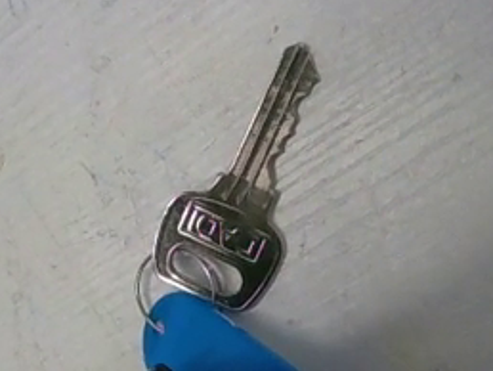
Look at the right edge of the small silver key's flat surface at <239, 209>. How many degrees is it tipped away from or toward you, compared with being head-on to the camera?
17 degrees toward
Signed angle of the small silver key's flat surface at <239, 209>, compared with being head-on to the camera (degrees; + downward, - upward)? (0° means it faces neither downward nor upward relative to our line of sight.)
-1
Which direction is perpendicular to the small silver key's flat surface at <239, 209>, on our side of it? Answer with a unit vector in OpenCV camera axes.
x=-0.28, y=-0.04, z=-0.96
